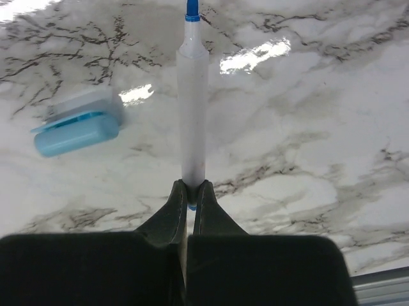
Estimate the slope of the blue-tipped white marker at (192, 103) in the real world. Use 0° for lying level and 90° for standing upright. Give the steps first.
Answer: Ends: upper (191, 0); lower (194, 192)
Axis, lower to upper (right, down, forward): [0.01, -0.79, -0.62]
Up: [0.06, 0.61, -0.79]
Result: 0 degrees
